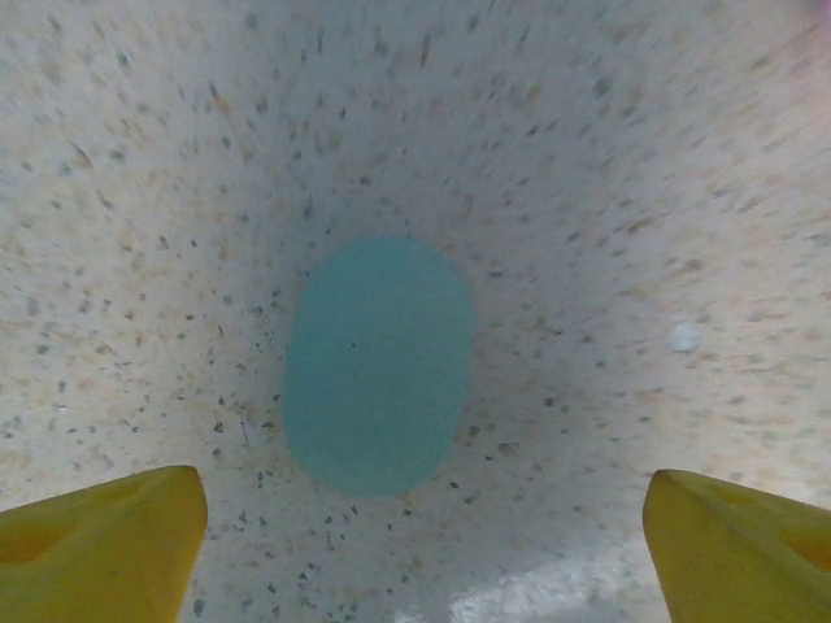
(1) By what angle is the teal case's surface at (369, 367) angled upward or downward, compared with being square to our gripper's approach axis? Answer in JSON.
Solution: {"direction": "up", "degrees": 26}
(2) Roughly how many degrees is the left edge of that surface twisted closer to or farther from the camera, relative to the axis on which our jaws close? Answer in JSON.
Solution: {"direction": "closer", "degrees": 1}
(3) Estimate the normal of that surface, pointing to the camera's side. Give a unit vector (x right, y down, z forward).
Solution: x=0.00, y=0.01, z=-1.00
